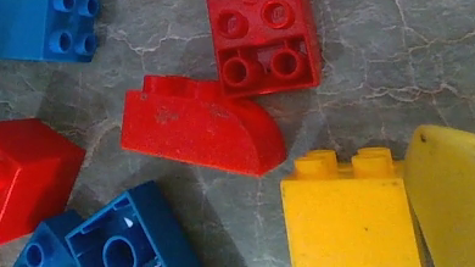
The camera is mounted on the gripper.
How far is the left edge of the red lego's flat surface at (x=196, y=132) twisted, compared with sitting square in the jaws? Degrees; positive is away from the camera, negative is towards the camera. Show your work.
Normal (right, down, forward): [-0.32, 0.09, -0.94]
Line between the fingertips: [0.99, -0.02, 0.14]
Result: 27
